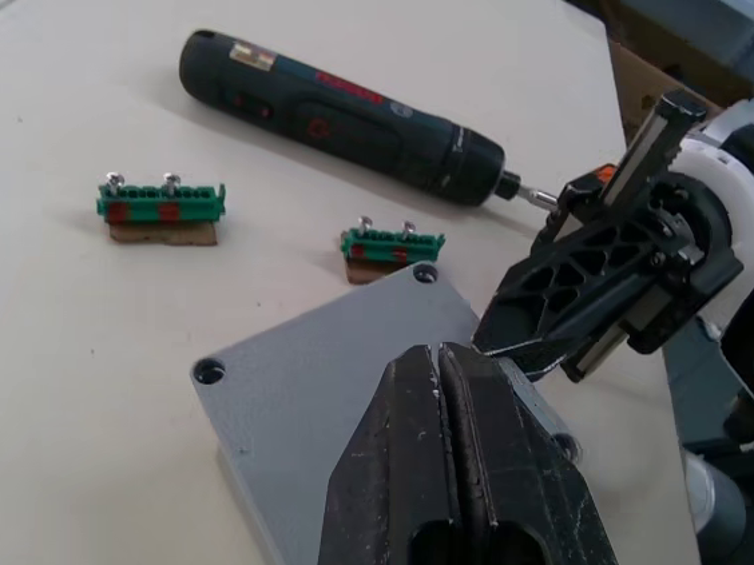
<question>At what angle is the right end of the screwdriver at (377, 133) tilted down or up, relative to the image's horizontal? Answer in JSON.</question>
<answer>{"direction": "down", "degrees": 22}</answer>
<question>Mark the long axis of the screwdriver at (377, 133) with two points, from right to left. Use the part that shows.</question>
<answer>(556, 206) and (181, 55)</answer>
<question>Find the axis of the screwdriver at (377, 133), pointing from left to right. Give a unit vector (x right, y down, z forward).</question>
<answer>x=0.93, y=0.31, z=0.20</answer>
